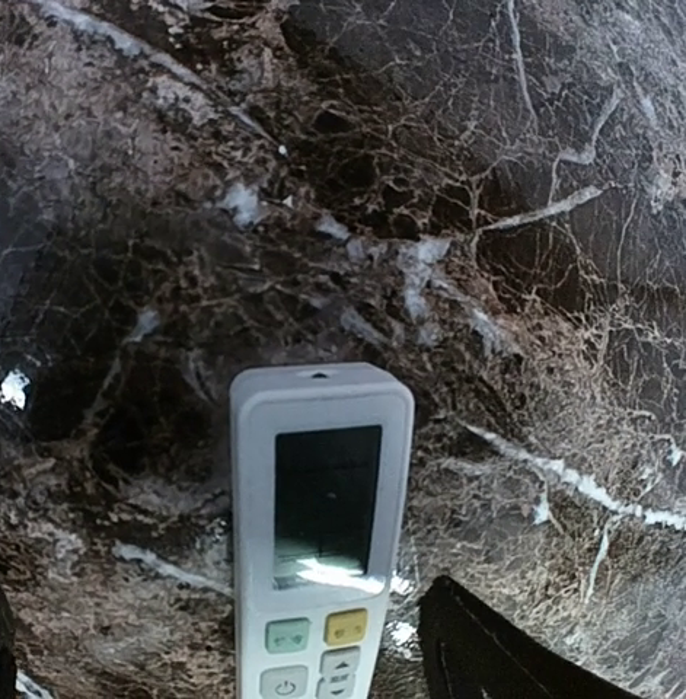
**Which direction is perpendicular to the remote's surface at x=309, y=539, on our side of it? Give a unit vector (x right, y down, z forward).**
[0.31, 0.20, -0.93]

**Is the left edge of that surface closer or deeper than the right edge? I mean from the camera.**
closer

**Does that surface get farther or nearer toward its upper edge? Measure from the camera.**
nearer

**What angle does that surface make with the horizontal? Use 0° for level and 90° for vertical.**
0 deg

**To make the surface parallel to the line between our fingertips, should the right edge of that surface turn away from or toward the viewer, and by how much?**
turn it 4 deg toward the viewer

